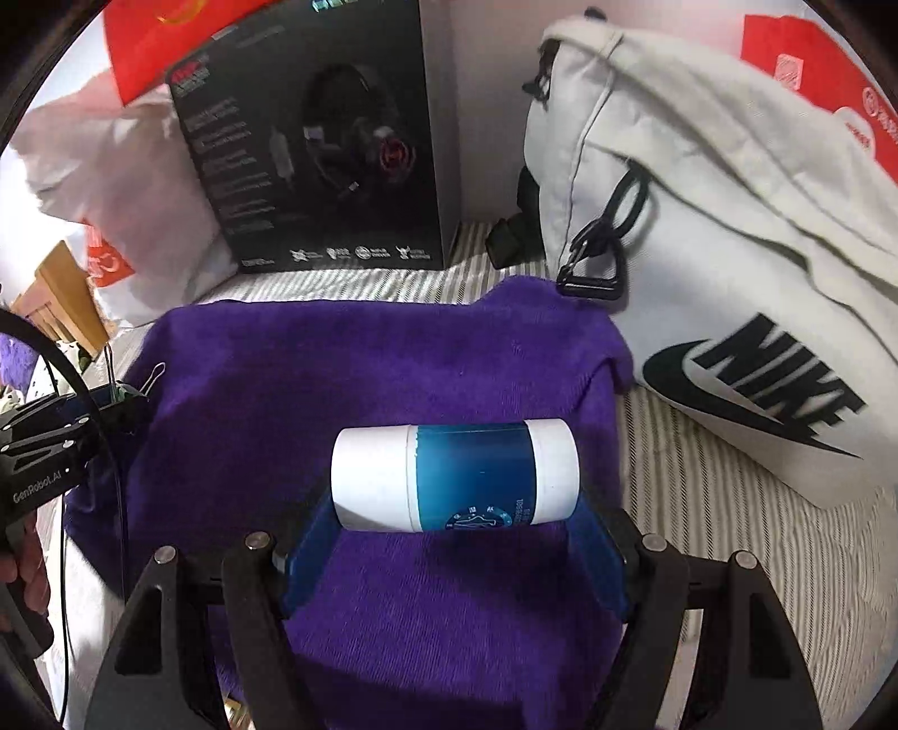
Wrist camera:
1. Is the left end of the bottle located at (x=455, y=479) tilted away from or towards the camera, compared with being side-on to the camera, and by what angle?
1 deg towards
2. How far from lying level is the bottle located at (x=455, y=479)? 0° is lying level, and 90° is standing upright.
4 deg
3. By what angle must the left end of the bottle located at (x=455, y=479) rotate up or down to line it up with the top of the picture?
Turn it 3 deg up
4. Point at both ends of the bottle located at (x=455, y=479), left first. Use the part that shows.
(x=331, y=482) and (x=579, y=468)
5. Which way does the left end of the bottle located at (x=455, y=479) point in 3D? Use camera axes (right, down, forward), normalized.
x=-1.00, y=0.05, z=-0.01
